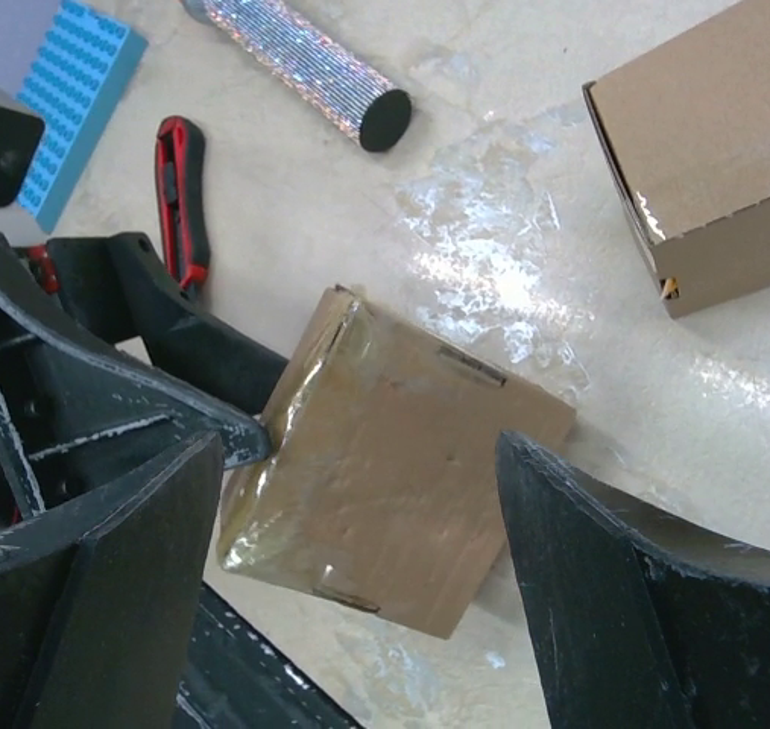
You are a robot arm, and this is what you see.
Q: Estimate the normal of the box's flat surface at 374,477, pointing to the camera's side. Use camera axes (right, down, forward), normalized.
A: x=0.32, y=0.26, z=-0.91
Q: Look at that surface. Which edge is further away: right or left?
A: the right edge
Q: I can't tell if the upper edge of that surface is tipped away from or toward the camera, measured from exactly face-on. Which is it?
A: toward
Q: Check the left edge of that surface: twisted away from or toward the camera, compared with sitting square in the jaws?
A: toward
